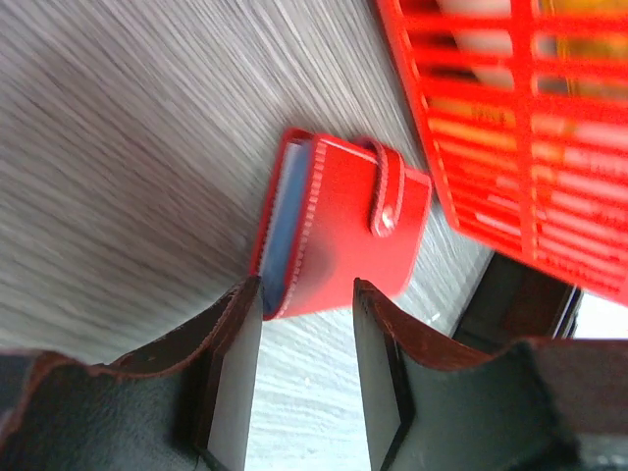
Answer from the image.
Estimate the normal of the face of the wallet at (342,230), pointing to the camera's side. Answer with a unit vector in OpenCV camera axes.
[0.71, 0.29, -0.64]
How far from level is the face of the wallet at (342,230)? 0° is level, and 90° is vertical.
1°.
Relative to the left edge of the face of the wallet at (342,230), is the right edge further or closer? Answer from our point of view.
Further.
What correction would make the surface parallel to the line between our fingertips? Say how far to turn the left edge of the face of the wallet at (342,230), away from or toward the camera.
Turn it 45° away from the camera.
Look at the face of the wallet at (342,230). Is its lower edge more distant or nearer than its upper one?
More distant.
